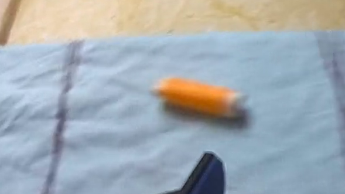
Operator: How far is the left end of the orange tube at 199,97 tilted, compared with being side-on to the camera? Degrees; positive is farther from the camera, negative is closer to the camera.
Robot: 18
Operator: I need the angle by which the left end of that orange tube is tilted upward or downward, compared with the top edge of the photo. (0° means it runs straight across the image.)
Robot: up by 13°
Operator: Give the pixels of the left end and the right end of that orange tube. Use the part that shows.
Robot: 155,86 and 243,107
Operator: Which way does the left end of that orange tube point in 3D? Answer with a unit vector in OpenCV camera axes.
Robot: (-0.90, -0.21, 0.38)
